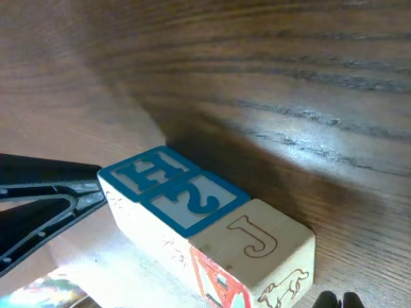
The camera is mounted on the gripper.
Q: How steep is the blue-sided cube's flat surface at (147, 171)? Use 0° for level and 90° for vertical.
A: 89°
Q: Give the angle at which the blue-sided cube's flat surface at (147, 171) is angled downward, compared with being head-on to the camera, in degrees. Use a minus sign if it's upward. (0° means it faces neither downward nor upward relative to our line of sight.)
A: -57
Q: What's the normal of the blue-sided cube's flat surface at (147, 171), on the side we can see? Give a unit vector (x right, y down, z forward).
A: [-0.12, -0.85, -0.51]
